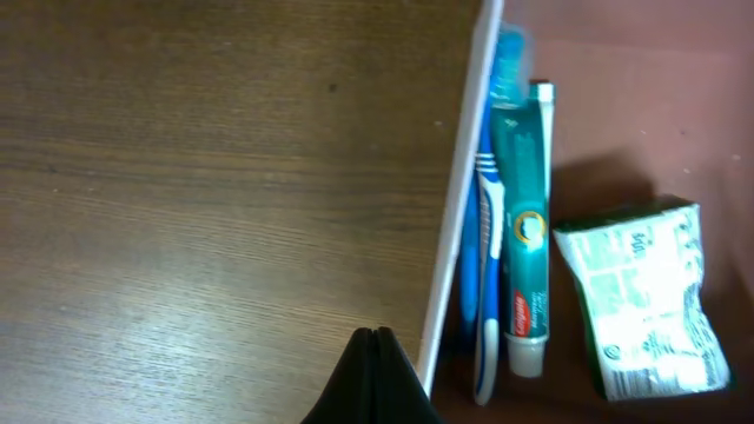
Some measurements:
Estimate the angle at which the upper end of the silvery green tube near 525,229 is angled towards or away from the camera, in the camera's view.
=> Towards by 8°.
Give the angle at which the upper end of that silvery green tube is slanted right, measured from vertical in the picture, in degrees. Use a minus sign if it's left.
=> -1
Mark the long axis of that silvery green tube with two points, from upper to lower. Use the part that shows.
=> 523,85 and 526,377
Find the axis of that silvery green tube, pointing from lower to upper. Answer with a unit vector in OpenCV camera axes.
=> [-0.04, -1.00, -0.07]
